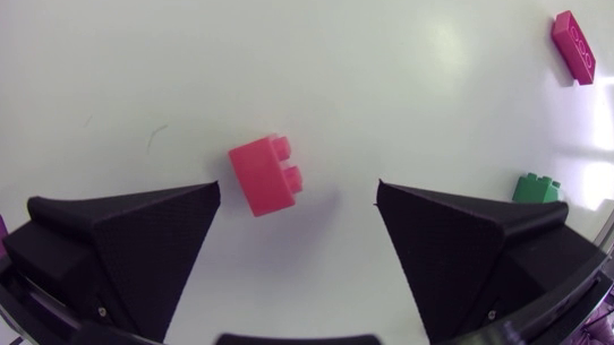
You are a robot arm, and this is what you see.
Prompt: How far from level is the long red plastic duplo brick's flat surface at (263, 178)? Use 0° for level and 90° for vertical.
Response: 1°.

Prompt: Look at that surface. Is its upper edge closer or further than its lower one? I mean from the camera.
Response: Closer.

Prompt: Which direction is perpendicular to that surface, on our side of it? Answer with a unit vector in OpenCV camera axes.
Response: [0.00, 0.22, -0.98]

